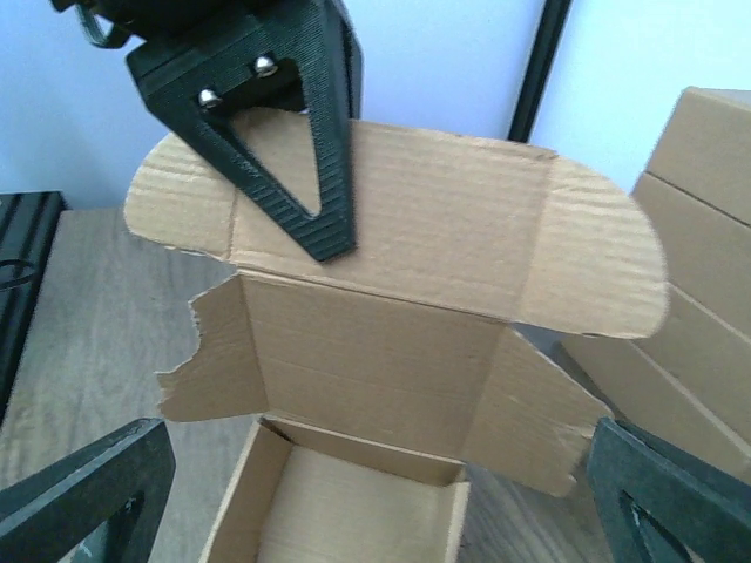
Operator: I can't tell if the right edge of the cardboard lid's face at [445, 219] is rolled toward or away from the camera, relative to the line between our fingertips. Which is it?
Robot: toward
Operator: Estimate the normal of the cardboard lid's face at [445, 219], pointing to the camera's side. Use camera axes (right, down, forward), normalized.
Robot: [-0.17, 0.15, -0.97]
